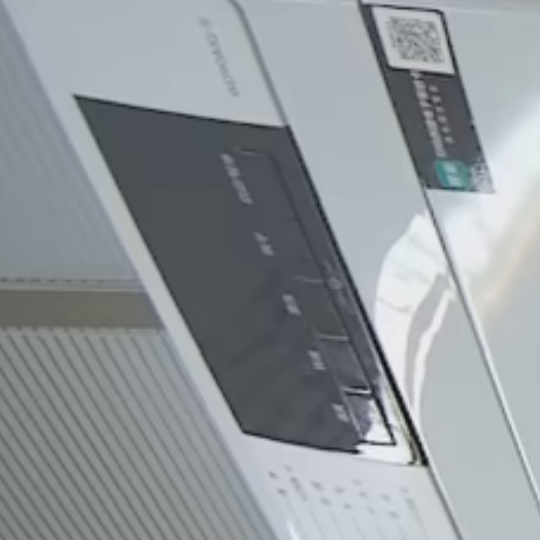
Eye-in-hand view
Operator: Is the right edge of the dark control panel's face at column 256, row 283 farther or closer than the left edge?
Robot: closer
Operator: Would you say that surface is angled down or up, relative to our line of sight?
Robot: down
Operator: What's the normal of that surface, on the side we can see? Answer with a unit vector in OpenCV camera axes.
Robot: x=-0.57, y=0.53, z=-0.63
